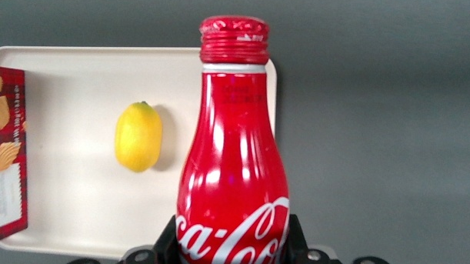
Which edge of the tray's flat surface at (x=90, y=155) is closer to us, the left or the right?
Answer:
Right
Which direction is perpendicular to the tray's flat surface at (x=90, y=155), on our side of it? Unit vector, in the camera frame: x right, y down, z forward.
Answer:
x=-0.14, y=0.05, z=-0.99
